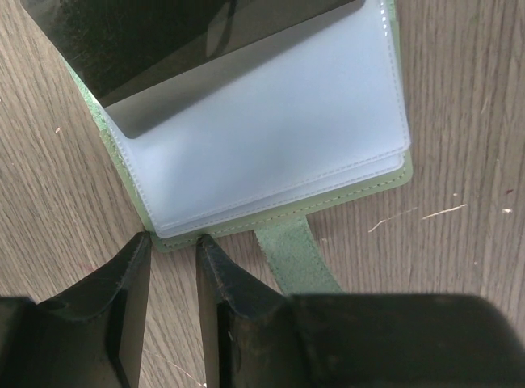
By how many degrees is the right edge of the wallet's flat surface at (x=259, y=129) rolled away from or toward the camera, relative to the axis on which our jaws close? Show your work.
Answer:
Normal (right, down, forward): (0.18, 0.42, -0.89)
Line between the fingertips: (0.97, 0.00, 0.24)
Result: 2° toward
